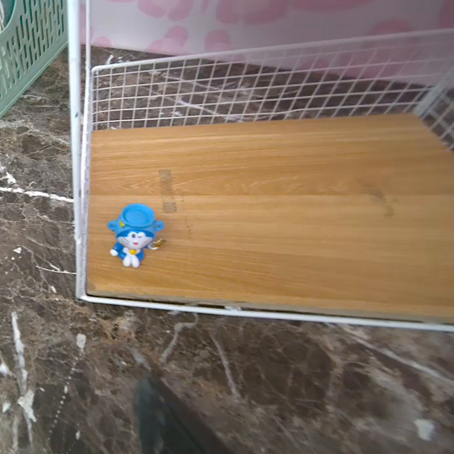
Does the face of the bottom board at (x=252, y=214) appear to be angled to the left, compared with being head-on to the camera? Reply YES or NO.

NO

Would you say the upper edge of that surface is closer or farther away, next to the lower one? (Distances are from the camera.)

Farther away.

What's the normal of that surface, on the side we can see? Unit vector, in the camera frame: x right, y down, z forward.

x=0.29, y=-0.60, z=-0.74

